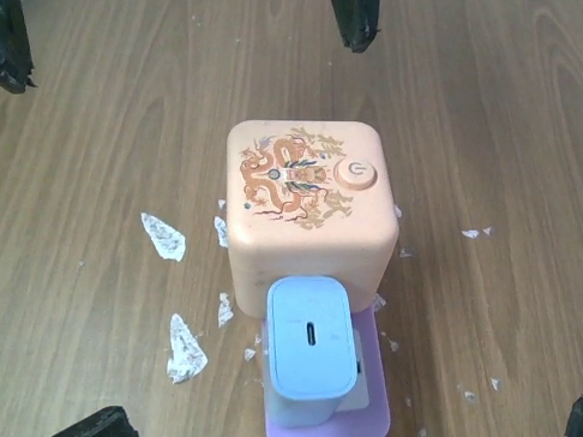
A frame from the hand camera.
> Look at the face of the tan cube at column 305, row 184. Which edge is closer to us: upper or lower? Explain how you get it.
Normal (right, down, forward): x=0.01, y=-0.58, z=-0.81
Result: The lower edge
